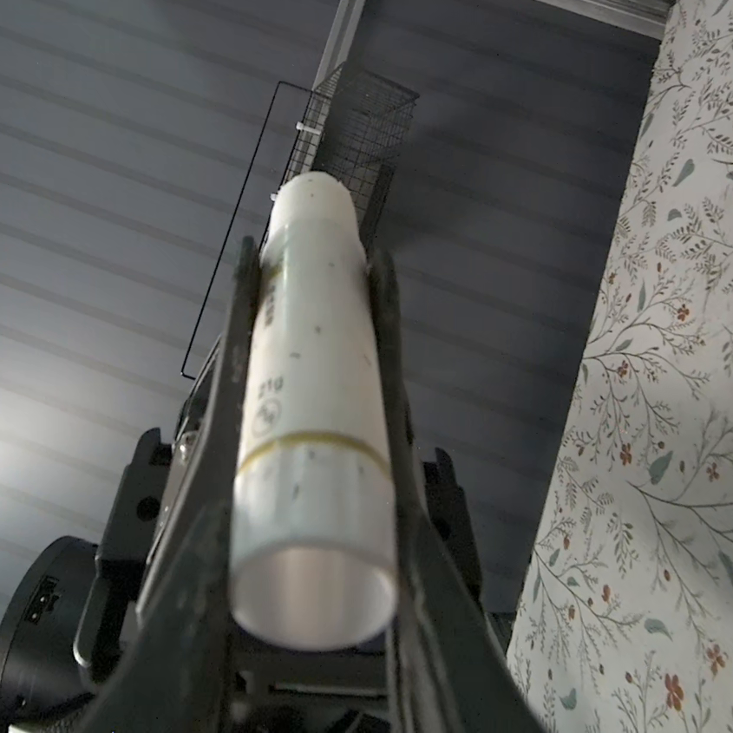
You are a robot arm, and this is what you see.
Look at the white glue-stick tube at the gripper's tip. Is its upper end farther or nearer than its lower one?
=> Farther
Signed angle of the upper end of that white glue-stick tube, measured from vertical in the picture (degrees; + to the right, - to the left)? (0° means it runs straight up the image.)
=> 0
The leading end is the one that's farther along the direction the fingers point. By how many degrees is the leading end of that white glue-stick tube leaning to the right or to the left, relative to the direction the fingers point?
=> 1 degree right
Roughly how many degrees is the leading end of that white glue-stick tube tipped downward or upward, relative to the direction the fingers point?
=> 7 degrees up
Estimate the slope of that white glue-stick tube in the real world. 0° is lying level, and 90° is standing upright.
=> 12 degrees
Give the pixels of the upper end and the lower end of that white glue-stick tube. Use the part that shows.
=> column 316, row 172 and column 313, row 650
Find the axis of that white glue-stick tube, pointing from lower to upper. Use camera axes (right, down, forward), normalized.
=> (-0.06, -0.76, 0.65)
